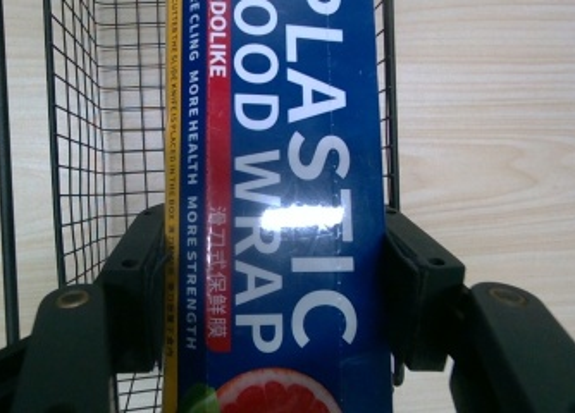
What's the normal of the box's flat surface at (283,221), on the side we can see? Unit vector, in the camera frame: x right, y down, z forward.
[0.28, -0.16, -0.95]
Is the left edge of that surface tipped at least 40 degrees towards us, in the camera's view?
No
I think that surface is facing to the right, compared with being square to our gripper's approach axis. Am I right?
Yes
